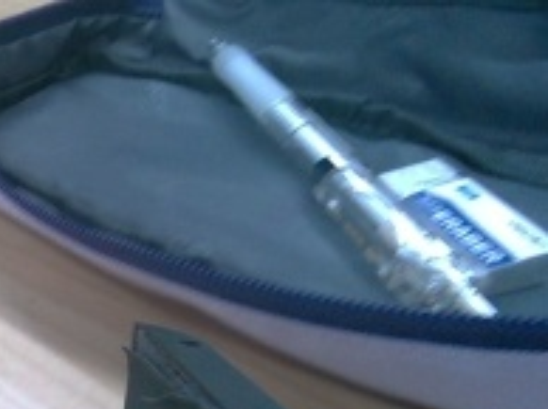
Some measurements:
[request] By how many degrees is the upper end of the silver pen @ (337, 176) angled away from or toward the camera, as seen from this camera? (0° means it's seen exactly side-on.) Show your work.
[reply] Ends: upper (215, 41); lower (471, 325)
Axis, lower to upper (right, down, forward): (-0.46, -0.65, 0.61)
Result: 39° away from the camera
